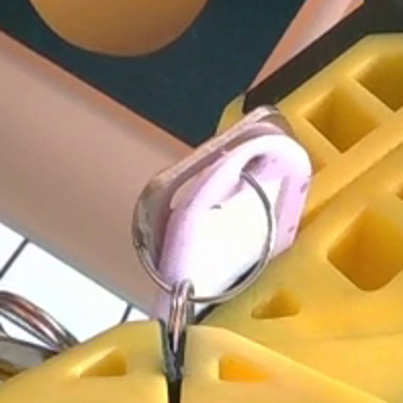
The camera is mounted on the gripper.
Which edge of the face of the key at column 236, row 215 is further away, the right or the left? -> right
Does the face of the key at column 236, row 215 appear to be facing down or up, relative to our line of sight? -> down
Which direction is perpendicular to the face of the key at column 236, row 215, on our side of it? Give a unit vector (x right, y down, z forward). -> [0.61, 0.51, -0.61]
